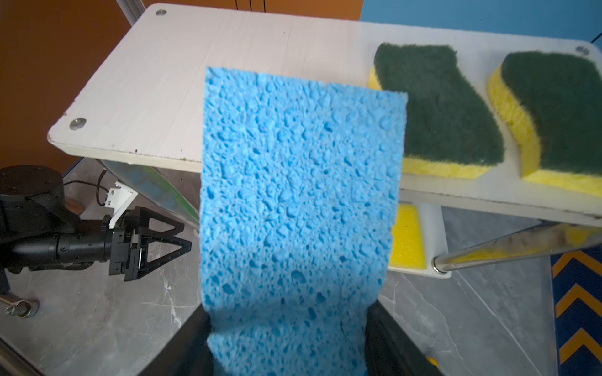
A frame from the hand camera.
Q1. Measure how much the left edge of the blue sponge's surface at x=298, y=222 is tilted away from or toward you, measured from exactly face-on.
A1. 5° toward me

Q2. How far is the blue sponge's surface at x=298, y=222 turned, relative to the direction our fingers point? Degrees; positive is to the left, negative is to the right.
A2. -4

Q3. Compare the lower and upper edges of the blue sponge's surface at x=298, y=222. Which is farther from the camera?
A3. The lower edge

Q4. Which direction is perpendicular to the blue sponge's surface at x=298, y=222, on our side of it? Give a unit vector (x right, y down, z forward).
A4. x=0.10, y=0.13, z=-0.99

